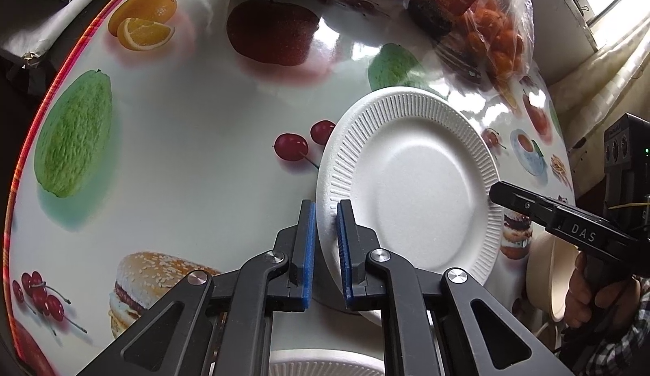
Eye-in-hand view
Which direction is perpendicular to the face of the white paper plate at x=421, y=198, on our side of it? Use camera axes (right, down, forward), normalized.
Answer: (0.31, -0.14, -0.94)
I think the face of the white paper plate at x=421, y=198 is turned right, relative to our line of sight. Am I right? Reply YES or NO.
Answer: YES
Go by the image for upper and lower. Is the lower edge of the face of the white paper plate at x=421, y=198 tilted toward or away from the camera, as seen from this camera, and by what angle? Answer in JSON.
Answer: {"direction": "toward", "degrees": 8}
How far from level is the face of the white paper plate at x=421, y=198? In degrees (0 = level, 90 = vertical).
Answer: 4°
